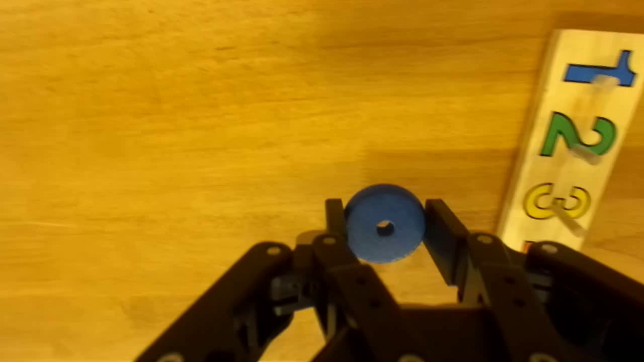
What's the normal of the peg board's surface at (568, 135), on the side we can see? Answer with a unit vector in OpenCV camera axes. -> x=-0.11, y=0.38, z=-0.92
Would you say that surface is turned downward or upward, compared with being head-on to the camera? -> downward
